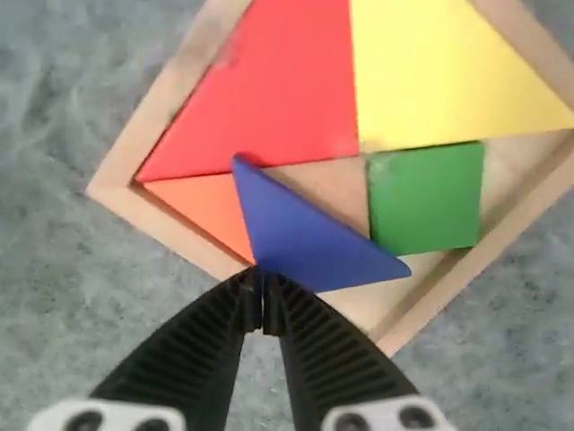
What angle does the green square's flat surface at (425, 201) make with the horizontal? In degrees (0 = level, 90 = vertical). 2°
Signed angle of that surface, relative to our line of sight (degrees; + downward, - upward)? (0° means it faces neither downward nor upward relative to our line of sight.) 19
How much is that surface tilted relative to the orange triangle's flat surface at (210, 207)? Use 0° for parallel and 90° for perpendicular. 1°
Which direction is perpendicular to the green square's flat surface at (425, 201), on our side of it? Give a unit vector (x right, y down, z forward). x=0.02, y=0.34, z=-0.94
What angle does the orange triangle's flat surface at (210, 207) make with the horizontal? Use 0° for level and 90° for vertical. 3°
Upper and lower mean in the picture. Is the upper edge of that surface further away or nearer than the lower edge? nearer
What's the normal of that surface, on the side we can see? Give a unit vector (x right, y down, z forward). x=0.02, y=0.36, z=-0.93
